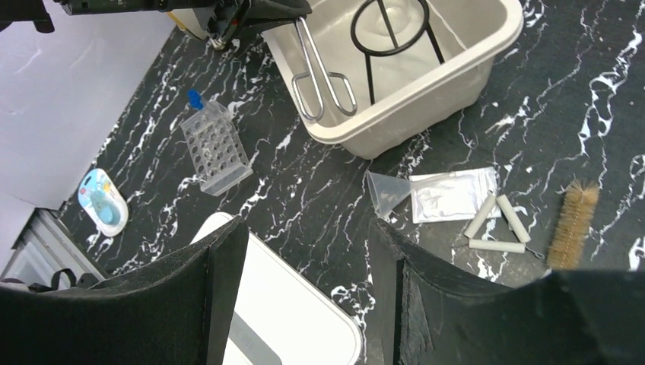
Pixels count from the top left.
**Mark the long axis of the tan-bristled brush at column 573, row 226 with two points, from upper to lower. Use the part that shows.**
column 585, row 181 and column 561, row 271

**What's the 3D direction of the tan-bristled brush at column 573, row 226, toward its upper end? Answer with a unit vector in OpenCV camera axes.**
(0.32, -0.94, 0.09)

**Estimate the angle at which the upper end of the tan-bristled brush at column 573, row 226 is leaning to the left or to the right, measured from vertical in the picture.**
Right by 15 degrees.

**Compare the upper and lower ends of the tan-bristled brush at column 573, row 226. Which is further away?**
Upper.

